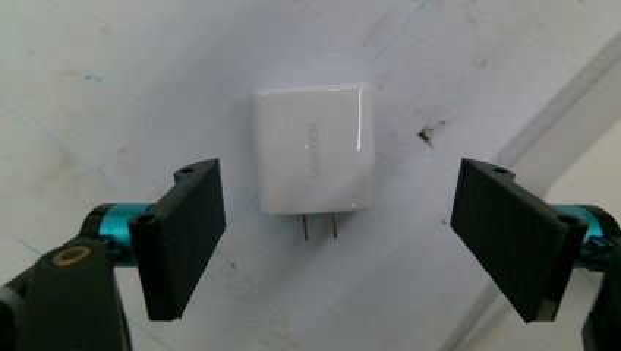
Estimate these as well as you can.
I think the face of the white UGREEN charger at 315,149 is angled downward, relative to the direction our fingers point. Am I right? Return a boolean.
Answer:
False
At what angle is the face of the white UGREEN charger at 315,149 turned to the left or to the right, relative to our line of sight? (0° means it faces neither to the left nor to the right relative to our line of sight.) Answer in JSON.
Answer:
{"direction": "left", "degrees": 2}
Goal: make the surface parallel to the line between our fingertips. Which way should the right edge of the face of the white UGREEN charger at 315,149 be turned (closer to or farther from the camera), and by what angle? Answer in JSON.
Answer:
{"turn": "farther", "degrees": 3}
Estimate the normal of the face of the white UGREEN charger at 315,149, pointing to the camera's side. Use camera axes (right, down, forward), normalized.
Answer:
[-0.04, 0.13, -0.99]
